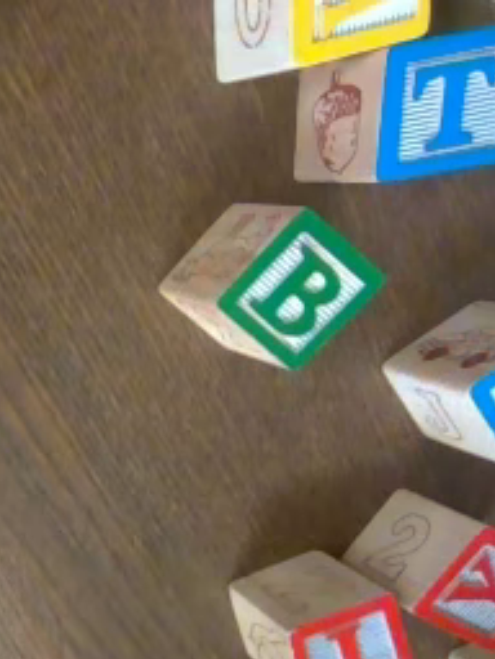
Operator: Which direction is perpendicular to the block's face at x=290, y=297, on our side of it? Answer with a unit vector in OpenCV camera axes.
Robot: (0.48, 0.16, -0.86)
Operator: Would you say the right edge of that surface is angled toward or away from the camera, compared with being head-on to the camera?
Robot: away from the camera
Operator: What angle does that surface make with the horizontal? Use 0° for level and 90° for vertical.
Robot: 2°
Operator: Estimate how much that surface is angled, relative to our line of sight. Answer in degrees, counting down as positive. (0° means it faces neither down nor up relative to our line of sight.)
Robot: 9
